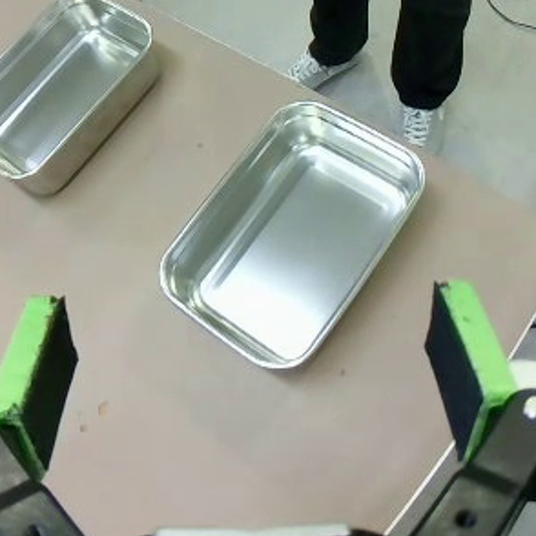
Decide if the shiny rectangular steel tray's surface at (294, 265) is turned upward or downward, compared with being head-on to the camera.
upward

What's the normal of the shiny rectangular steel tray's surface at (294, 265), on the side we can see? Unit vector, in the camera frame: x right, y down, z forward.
x=-0.15, y=-0.30, z=-0.94

